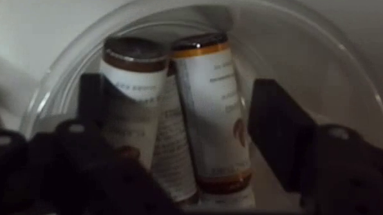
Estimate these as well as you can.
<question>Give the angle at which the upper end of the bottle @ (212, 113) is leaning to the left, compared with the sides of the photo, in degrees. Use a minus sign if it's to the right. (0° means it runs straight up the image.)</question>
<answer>11</answer>
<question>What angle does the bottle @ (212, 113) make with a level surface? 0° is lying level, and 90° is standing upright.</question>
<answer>7 degrees</answer>
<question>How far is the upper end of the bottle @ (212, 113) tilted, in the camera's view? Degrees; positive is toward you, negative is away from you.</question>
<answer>7</answer>
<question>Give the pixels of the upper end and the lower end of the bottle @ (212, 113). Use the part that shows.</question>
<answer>(197, 35) and (228, 197)</answer>
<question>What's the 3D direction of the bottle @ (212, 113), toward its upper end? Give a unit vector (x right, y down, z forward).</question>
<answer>x=-0.17, y=-0.98, z=-0.11</answer>
